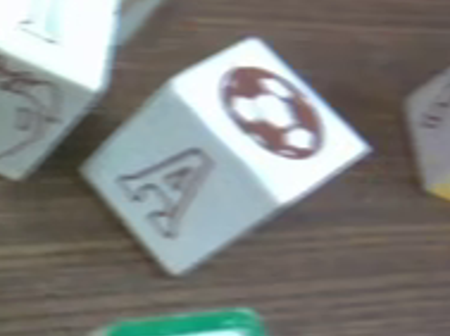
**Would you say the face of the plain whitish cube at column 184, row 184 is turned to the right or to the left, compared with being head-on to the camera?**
to the left

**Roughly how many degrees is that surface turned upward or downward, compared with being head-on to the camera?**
23° downward

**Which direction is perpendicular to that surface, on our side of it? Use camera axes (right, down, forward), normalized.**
[-0.45, 0.33, -0.83]

